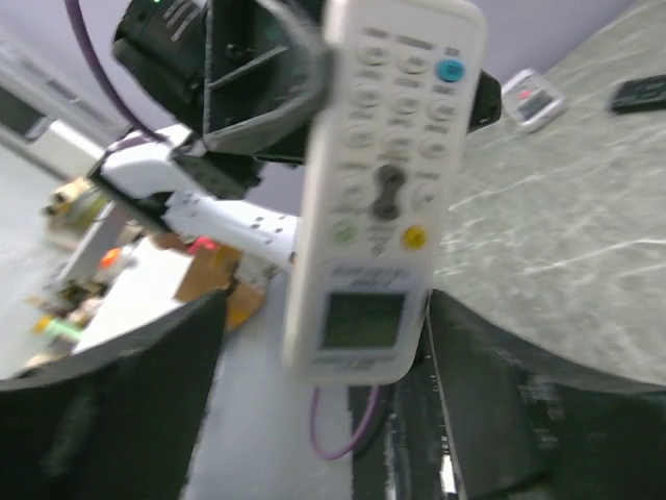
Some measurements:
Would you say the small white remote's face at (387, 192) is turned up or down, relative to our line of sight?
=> down
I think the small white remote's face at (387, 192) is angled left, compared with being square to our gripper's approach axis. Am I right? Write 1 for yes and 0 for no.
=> 0
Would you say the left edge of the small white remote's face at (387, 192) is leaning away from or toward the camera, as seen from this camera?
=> toward
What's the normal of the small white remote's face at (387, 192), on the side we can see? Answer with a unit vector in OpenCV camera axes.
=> [0.25, 0.33, -0.91]
